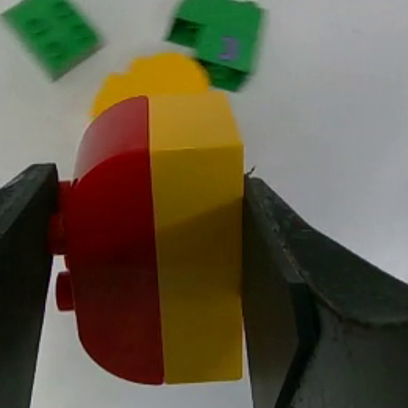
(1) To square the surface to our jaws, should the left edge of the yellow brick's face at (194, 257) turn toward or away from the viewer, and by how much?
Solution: Turn it 4° away from the viewer.
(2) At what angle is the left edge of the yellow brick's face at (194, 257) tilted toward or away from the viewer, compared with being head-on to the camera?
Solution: 6° toward.
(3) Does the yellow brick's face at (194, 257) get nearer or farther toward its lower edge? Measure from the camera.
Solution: Farther.
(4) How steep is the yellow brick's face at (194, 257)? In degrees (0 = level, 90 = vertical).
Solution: 36°.
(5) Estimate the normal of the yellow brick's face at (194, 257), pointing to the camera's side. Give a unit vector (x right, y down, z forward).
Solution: [0.11, 0.43, -0.89]
